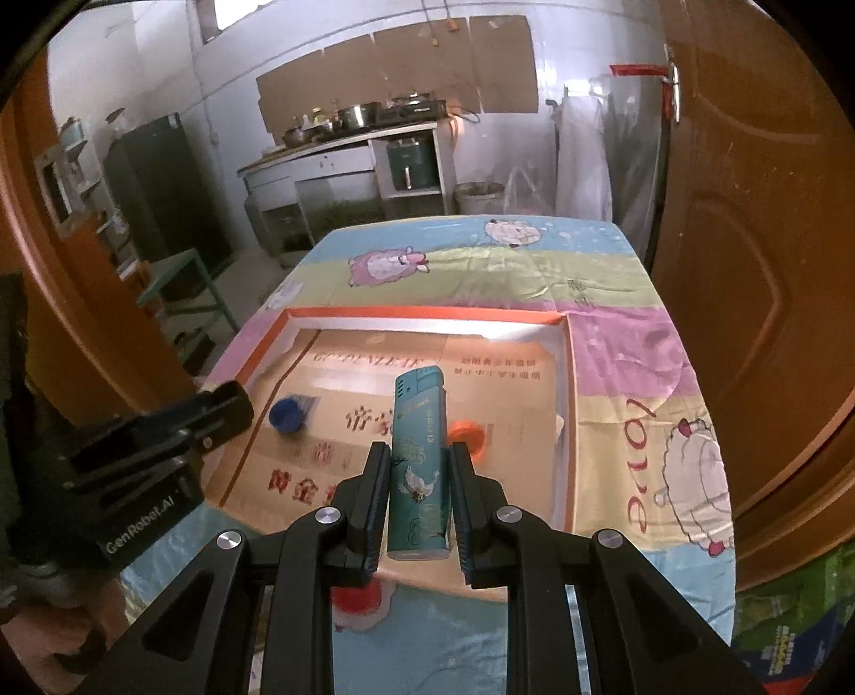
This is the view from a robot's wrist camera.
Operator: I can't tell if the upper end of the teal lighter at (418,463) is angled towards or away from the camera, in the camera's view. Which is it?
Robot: Away.
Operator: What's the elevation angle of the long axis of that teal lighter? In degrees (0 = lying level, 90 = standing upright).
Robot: 1 degree.
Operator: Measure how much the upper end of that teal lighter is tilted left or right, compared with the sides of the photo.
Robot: 0 degrees.
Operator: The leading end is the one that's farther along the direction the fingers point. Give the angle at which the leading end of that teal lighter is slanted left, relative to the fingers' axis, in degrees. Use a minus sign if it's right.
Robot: 0
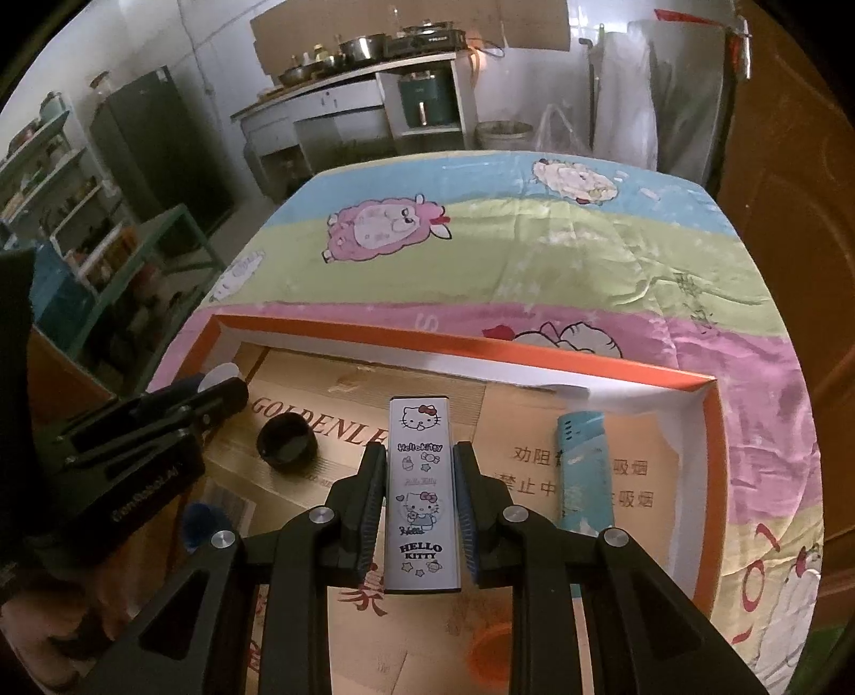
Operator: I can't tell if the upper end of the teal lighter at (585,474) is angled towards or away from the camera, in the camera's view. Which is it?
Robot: Away.
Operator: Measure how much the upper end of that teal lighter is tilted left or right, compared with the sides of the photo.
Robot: 1 degree left.
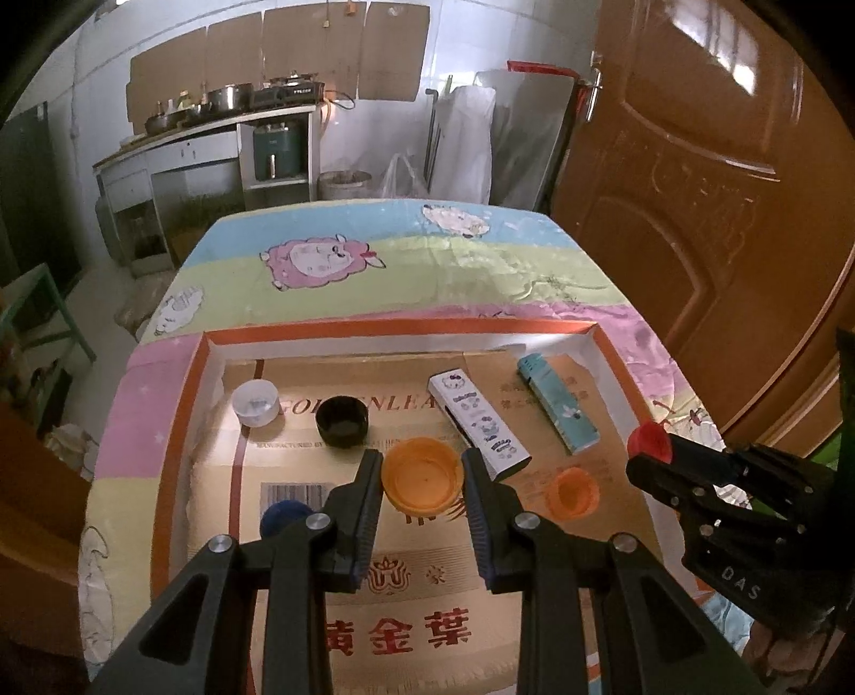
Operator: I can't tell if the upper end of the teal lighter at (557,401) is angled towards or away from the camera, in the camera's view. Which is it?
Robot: Away.
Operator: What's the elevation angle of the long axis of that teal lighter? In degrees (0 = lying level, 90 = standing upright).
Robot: 1 degree.
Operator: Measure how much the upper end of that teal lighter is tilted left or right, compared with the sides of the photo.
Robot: 33 degrees left.
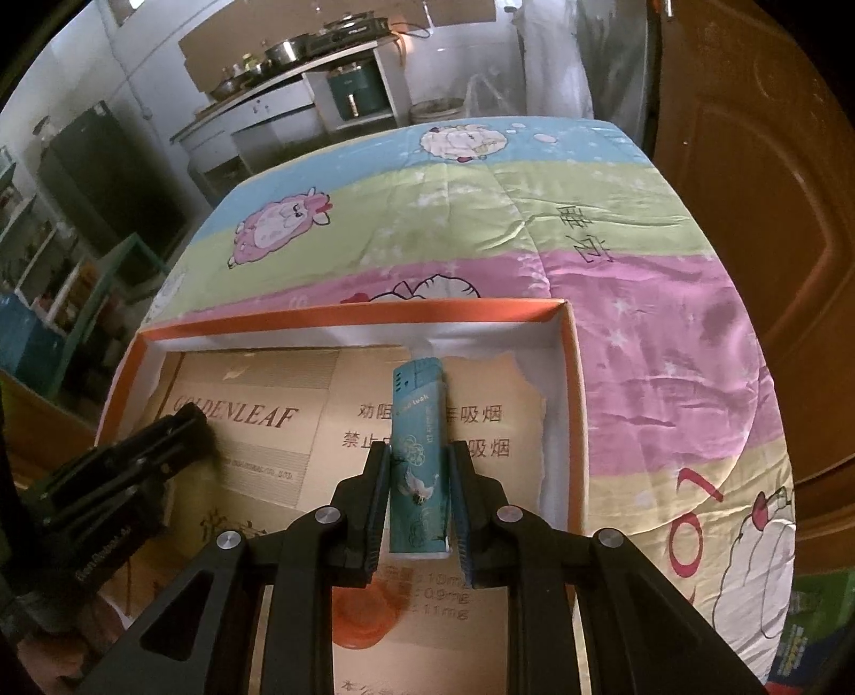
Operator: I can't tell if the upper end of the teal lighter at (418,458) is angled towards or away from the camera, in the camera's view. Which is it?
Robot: Away.
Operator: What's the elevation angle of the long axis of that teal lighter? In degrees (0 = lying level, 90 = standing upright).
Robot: 8 degrees.
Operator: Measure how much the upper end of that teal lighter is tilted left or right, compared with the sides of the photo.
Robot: 1 degree right.
